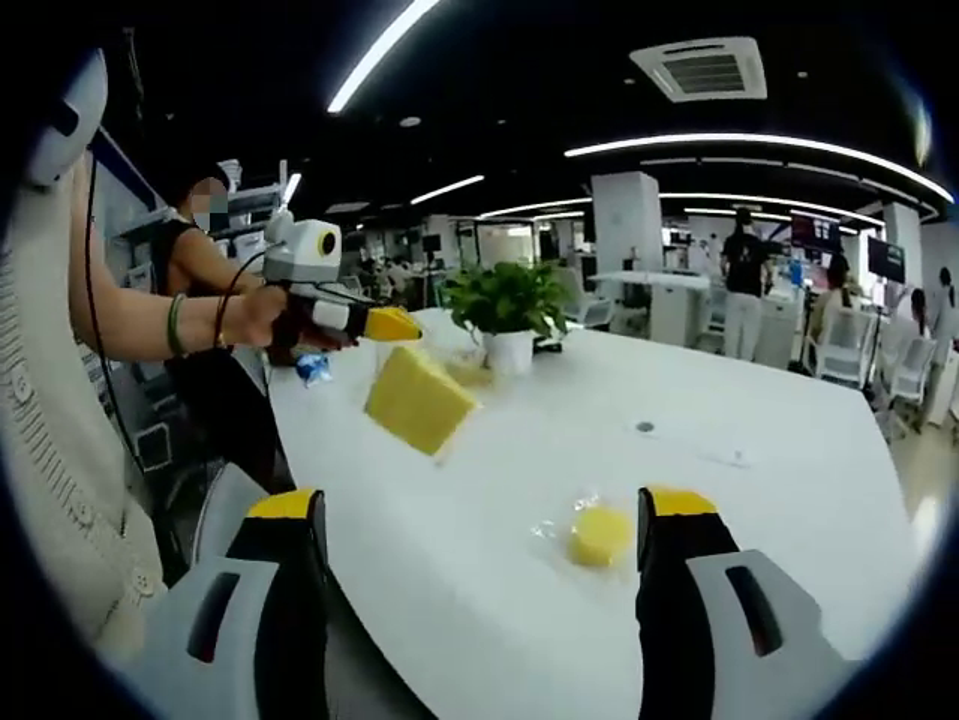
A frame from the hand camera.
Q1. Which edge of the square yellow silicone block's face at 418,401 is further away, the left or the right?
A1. the left edge

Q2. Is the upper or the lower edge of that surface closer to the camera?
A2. the upper edge

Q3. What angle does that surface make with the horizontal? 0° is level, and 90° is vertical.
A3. 74°

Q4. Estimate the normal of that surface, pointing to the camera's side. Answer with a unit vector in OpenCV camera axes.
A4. (-0.11, 0.07, -0.99)

